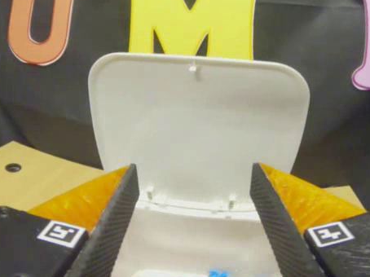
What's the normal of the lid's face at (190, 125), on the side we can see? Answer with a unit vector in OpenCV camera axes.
(-0.12, 0.58, -0.81)
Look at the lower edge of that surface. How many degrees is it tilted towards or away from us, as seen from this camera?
Away from us by 32 degrees
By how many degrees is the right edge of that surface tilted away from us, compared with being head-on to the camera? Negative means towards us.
-7
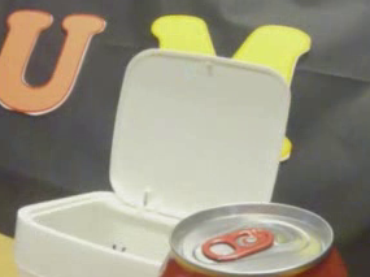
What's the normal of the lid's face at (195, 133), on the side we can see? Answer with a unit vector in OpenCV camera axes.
(-0.28, 0.13, -0.95)
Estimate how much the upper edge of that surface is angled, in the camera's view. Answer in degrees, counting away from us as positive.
-7
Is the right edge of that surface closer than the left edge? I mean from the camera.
Yes
